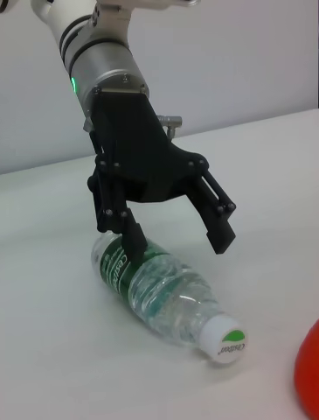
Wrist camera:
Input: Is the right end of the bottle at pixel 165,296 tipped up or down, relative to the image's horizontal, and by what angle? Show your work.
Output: Ends: right 244,351; left 92,246
Result: 34 degrees down
